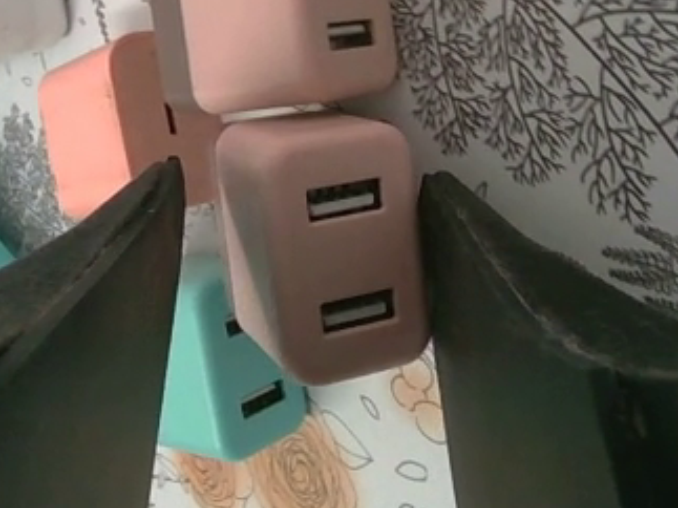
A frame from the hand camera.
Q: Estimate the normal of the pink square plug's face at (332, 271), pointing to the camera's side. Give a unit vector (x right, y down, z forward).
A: (0.25, 0.23, -0.94)
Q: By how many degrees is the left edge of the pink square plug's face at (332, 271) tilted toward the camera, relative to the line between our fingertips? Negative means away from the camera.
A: 13
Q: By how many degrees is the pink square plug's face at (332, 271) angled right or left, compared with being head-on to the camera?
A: 15 degrees right
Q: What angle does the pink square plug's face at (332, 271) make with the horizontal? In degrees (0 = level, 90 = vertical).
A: 60 degrees
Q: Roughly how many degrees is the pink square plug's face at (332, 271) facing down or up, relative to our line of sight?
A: 15 degrees down
